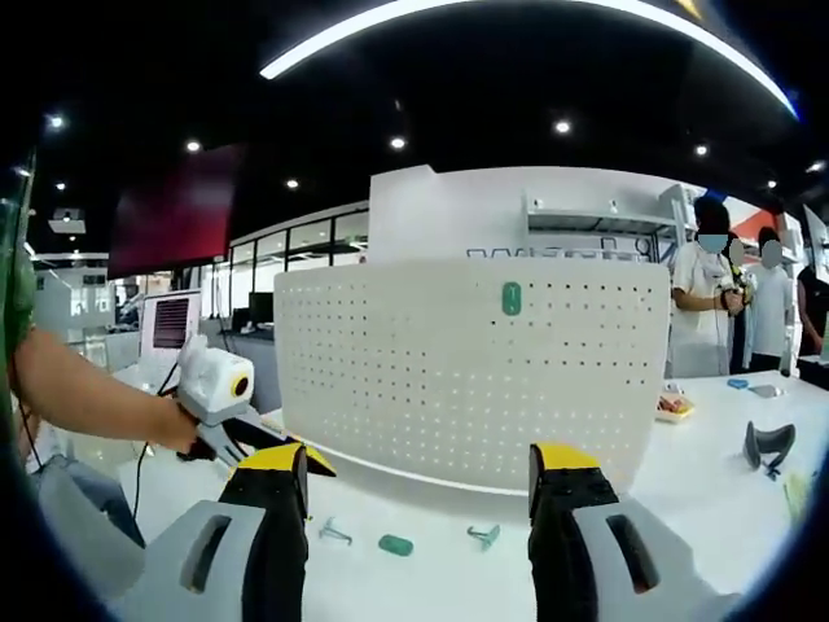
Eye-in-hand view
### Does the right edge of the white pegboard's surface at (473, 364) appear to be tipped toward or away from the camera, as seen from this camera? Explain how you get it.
Normal (right, down, forward): (-0.39, 0.04, -0.92)
Result: toward

